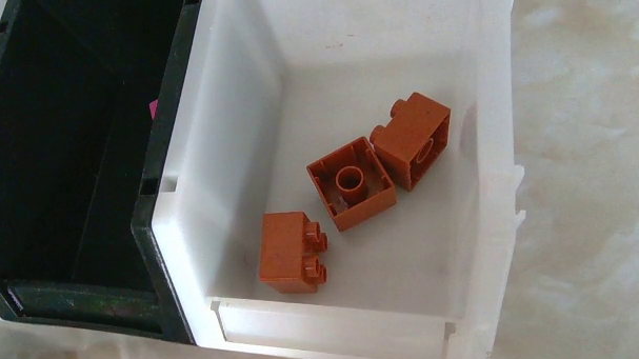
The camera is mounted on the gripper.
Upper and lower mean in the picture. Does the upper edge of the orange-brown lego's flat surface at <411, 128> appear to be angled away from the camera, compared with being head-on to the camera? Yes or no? yes
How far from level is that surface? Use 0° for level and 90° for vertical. 1°
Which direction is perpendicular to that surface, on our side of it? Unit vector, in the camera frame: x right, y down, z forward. (-0.21, -0.41, -0.89)
